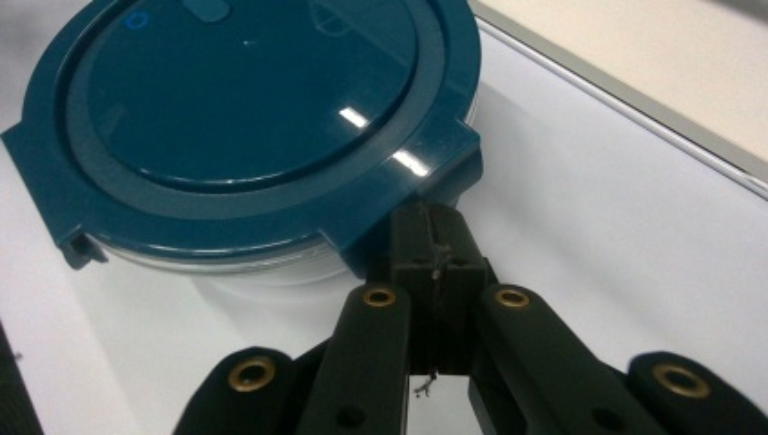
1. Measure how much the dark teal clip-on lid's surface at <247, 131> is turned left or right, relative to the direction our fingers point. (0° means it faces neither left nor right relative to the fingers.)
4° left
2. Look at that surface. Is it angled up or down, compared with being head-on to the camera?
up
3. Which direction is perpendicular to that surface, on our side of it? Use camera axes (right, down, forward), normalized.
(-0.04, -0.38, -0.92)
